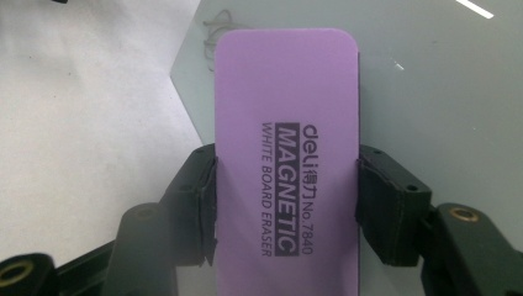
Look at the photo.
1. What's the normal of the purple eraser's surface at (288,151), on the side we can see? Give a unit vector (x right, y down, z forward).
(-0.05, 0.02, -1.00)
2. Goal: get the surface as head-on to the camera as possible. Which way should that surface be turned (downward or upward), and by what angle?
turn it 2 degrees upward
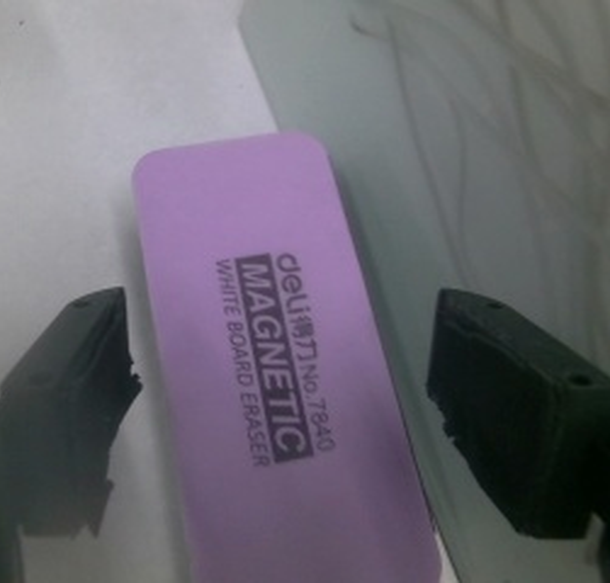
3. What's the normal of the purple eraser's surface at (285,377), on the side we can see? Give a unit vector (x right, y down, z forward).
(0.16, -0.32, -0.93)
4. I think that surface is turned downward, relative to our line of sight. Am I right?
no
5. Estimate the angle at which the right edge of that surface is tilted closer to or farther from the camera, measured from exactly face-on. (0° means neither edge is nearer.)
8 degrees farther from the camera
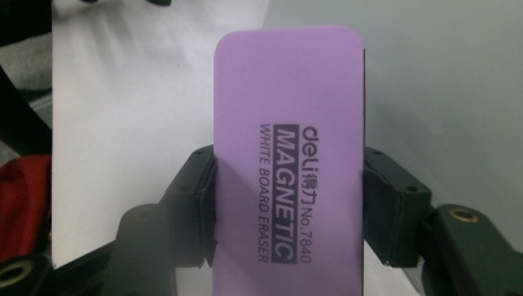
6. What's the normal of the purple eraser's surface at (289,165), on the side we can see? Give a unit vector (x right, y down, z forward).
(-0.15, -0.02, -0.99)
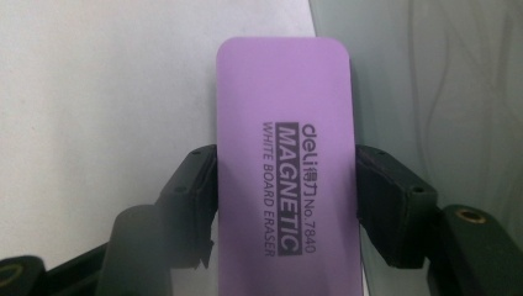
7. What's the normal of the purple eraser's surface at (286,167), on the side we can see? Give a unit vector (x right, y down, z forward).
(0.03, -0.08, -1.00)
